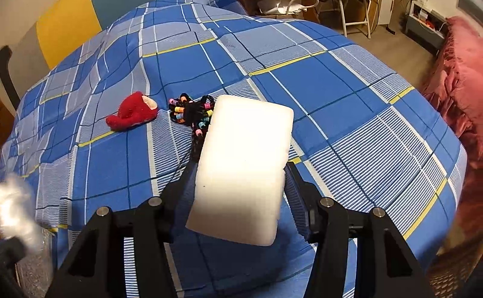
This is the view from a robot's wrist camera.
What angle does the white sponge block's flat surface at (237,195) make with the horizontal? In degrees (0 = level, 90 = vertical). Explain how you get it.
Normal (right, down, forward): (-0.09, -0.16, -0.98)
Up: (-0.13, -0.49, -0.86)
Result: 21°
